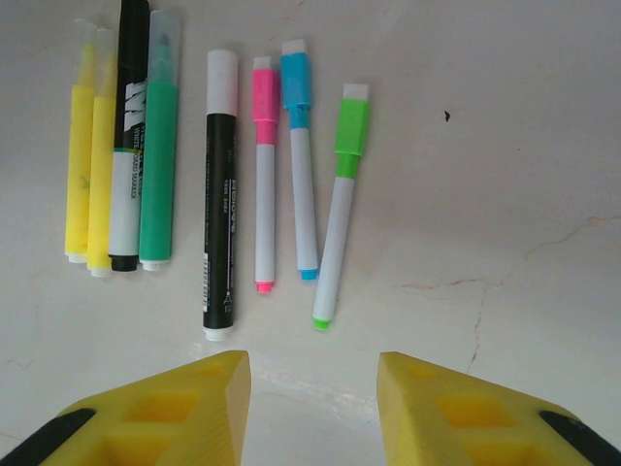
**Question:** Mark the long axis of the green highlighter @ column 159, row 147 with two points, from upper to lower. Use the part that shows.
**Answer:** column 166, row 10 and column 155, row 270

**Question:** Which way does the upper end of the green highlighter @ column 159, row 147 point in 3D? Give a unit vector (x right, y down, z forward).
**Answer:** (0.06, -1.00, -0.04)

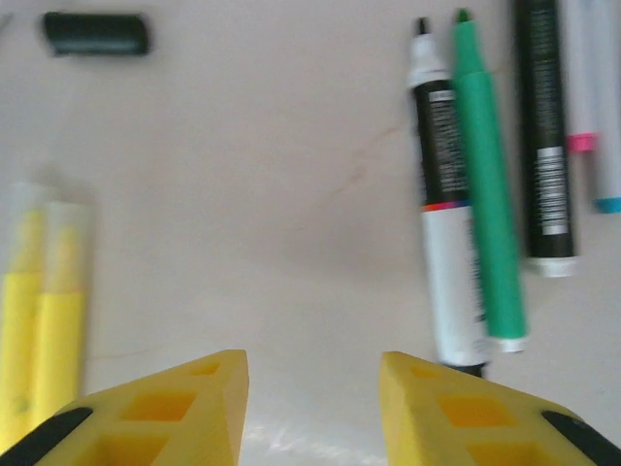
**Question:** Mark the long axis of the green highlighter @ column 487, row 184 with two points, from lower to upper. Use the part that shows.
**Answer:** column 510, row 351 and column 462, row 9

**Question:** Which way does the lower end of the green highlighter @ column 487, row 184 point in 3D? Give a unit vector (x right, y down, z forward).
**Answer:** (0.14, 0.99, 0.00)

